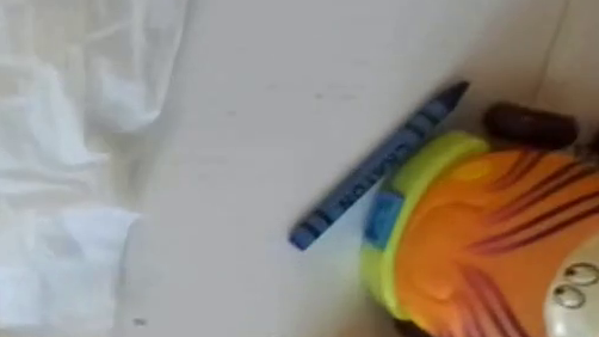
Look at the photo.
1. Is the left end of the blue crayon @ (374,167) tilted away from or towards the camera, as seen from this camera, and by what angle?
14 deg towards.
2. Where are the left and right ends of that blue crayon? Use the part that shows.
(291,244) and (466,81)
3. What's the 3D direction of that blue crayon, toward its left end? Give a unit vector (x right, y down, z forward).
[-0.67, 0.72, -0.19]
